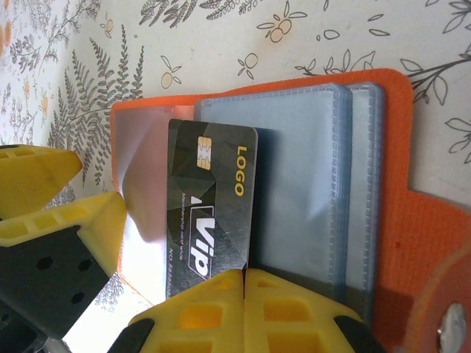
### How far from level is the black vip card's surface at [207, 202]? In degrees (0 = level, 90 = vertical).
5 degrees

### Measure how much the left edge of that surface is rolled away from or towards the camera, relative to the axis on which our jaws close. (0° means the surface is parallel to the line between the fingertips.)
42 degrees away from the camera

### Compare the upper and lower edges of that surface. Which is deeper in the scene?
the lower edge

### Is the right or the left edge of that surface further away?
the left edge

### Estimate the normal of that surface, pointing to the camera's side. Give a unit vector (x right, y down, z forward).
x=-0.68, y=0.10, z=-0.73

